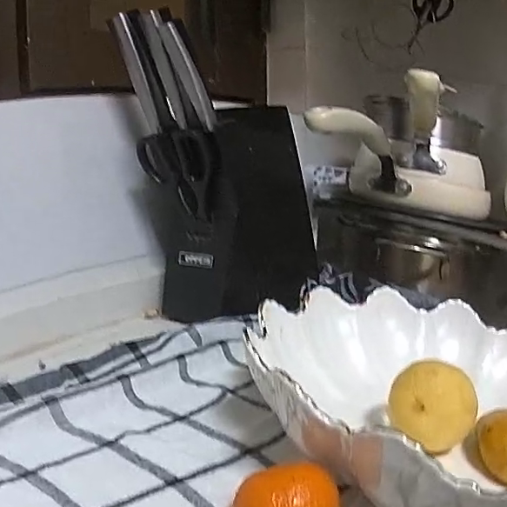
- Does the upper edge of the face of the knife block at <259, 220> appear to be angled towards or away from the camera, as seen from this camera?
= towards the camera
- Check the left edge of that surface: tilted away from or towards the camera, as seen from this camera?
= towards the camera
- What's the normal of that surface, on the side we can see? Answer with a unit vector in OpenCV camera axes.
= x=0.75, y=0.14, z=-0.64
